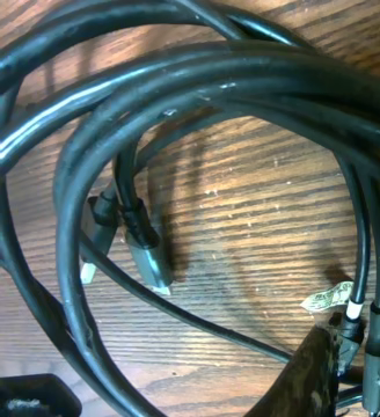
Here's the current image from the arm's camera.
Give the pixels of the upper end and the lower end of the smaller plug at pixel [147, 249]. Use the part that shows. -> [129, 202] and [165, 295]
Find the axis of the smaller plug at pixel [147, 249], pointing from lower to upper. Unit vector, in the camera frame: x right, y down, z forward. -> [-0.21, -0.82, -0.53]
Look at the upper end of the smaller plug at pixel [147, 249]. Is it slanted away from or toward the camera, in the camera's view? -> toward
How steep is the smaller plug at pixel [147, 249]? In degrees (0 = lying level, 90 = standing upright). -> 5 degrees
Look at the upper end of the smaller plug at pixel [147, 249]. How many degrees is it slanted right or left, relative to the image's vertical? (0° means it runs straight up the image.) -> left by 21 degrees
